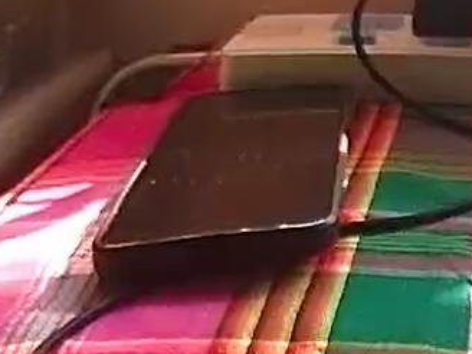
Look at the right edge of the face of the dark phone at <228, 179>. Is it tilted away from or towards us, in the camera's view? towards
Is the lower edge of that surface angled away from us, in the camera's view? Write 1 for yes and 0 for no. 0
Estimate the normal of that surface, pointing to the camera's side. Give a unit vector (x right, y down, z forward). x=-0.09, y=-0.93, z=-0.36
